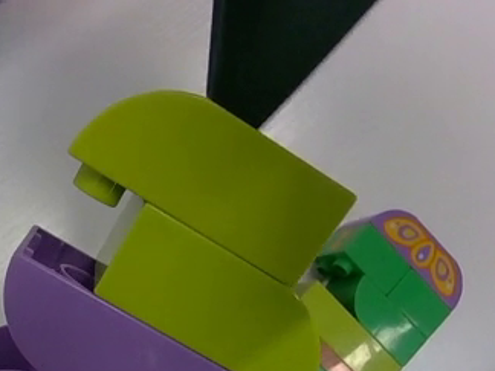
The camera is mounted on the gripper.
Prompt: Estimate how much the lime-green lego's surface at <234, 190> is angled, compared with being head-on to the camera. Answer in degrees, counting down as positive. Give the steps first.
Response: Normal (right, down, forward): x=0.24, y=0.03, z=-0.97
Result: 2

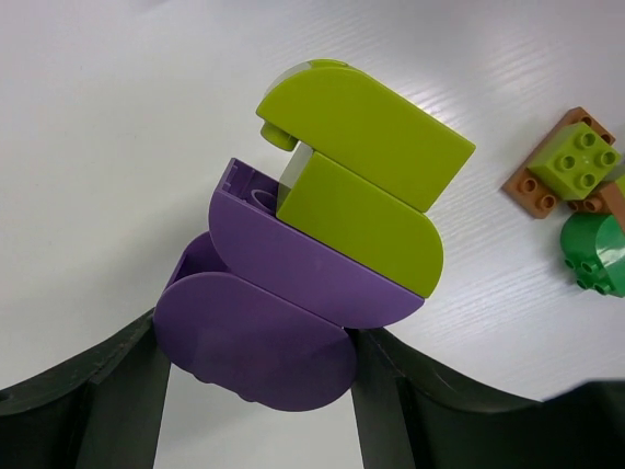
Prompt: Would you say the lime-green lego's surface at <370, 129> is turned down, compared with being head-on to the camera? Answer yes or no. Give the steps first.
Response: Normal (right, down, forward): x=0.01, y=0.41, z=-0.91
Result: yes

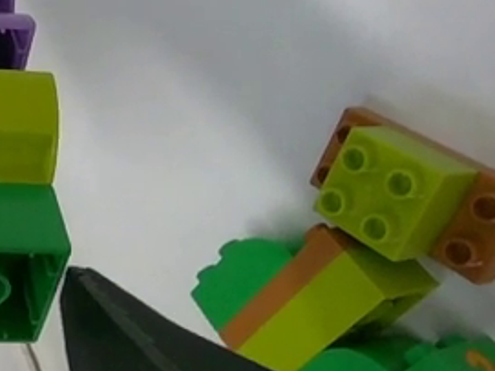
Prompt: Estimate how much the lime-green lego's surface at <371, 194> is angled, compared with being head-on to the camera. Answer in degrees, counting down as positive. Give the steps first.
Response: Normal (right, down, forward): x=-0.61, y=0.02, z=-0.79
Result: 2

